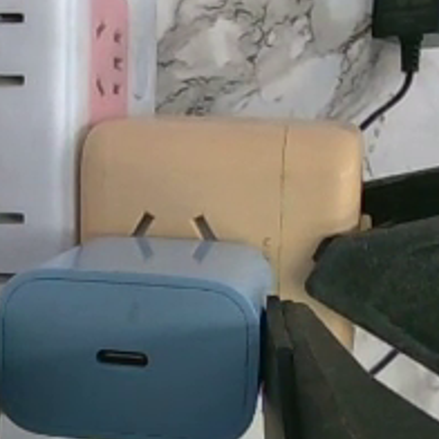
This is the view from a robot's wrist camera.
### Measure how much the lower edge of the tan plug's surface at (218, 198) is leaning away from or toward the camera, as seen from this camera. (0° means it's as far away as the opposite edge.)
Away by 2°

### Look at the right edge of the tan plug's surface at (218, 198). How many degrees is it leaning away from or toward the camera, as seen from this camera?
Toward by 7°

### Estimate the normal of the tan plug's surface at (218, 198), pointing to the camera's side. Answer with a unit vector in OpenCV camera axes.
(-0.12, 0.05, -0.99)

